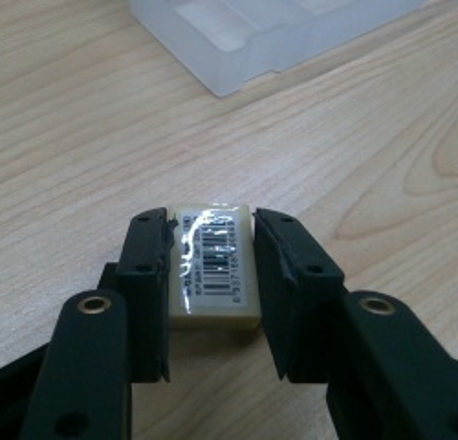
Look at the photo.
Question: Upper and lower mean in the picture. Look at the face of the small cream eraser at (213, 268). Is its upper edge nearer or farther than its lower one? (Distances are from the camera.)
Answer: farther

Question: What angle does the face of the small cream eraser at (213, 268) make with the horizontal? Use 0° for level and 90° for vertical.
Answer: 5°

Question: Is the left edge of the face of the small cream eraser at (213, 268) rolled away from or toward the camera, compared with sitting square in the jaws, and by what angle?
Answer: toward the camera by 2°

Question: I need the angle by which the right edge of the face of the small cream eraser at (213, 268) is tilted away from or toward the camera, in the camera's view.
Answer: away from the camera by 8°

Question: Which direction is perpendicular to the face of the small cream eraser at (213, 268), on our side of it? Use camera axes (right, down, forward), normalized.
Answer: [0.15, -0.57, -0.80]

